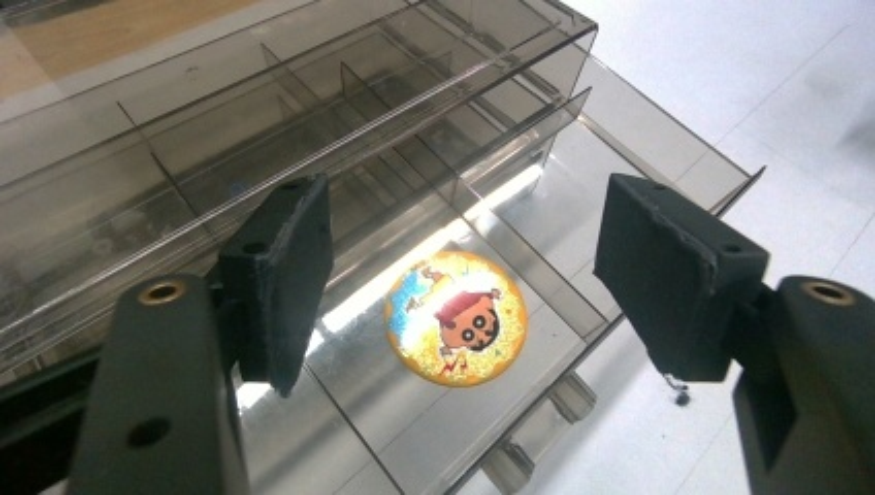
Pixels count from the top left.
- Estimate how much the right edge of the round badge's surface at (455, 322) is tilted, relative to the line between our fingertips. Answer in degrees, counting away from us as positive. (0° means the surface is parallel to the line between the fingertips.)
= 5
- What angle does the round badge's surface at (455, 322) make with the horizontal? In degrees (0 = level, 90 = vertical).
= 2 degrees
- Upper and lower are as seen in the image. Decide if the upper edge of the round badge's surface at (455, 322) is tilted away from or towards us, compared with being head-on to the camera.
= away
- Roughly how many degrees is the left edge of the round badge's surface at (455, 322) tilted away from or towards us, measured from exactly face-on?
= 8 degrees towards
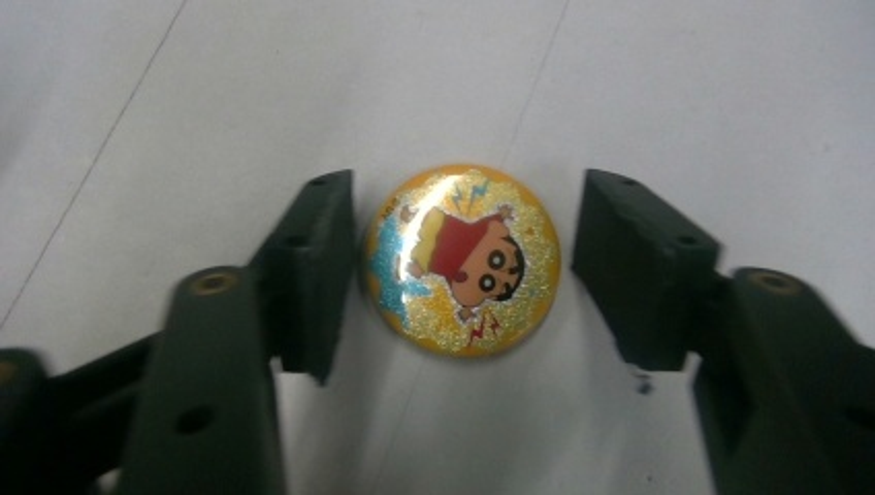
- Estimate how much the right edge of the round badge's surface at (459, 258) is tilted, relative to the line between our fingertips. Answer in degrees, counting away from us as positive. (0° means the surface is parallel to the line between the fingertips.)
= 1
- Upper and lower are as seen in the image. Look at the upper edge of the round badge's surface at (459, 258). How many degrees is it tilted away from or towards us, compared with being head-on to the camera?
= 9 degrees away
